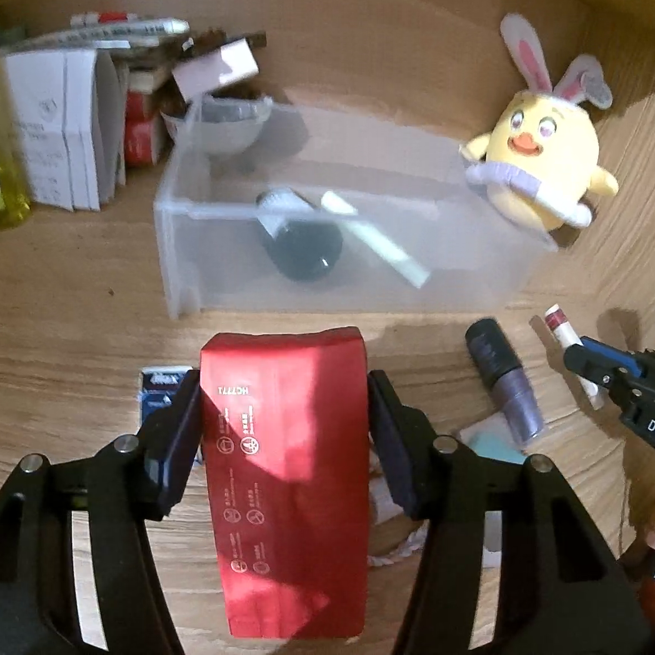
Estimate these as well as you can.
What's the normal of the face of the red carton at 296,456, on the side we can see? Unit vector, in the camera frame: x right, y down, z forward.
(0.08, -0.24, -0.97)
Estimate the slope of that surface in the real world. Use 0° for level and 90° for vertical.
25 degrees.
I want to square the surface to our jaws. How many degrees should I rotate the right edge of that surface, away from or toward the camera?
Turn it away from the camera by 3 degrees.
